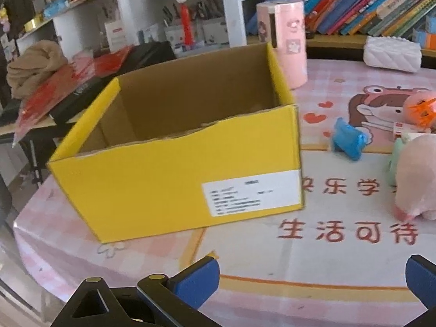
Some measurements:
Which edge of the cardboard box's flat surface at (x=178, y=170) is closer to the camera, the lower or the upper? The upper edge.
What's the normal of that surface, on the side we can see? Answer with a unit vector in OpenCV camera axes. (-0.01, 0.61, -0.79)
